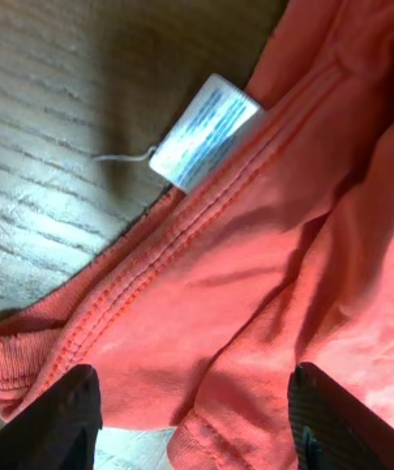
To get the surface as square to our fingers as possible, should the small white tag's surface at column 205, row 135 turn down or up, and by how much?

turn it down by 5°

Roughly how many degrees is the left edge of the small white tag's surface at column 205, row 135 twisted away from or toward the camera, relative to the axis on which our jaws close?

0°

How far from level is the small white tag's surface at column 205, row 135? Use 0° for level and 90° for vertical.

6°

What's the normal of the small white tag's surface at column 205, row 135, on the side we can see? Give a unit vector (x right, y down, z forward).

x=0.01, y=0.36, z=-0.93

